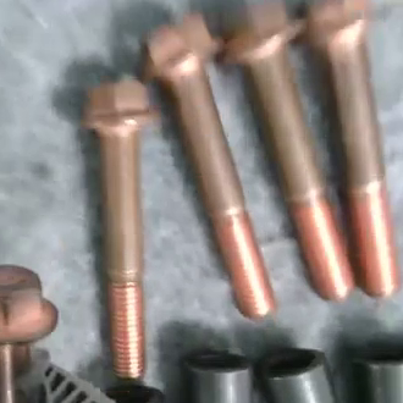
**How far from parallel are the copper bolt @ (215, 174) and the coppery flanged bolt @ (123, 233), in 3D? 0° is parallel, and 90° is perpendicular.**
17°

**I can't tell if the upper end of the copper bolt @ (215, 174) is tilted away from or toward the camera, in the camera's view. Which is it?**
Toward the camera

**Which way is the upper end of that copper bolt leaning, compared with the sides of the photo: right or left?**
Left

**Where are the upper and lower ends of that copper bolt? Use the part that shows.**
(169, 23) and (259, 318)

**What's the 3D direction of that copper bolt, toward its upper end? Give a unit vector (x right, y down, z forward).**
(-0.30, -0.93, -0.23)

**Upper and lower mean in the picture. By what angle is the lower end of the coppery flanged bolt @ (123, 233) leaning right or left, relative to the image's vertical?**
2° right

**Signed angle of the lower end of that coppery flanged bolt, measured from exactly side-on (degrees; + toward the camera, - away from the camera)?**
-12

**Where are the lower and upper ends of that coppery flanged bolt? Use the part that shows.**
(128, 378) and (117, 81)

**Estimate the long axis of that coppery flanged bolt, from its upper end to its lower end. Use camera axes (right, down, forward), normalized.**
(0.02, 0.99, 0.15)

